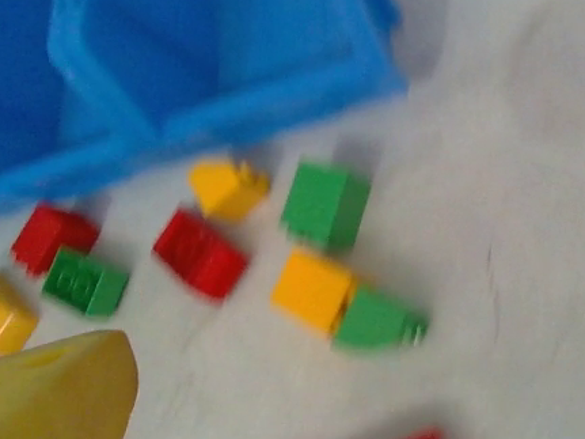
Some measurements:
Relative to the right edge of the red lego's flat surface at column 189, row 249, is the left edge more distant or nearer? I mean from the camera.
More distant
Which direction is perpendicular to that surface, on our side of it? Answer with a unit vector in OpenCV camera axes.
(-0.52, -0.21, -0.83)
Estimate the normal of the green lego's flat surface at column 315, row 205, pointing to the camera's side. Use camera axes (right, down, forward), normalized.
(-0.49, -0.21, -0.85)
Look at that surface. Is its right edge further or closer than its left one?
Closer
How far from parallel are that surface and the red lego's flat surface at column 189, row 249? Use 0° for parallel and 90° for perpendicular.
2°
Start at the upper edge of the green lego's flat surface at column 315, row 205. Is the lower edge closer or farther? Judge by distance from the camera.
Closer
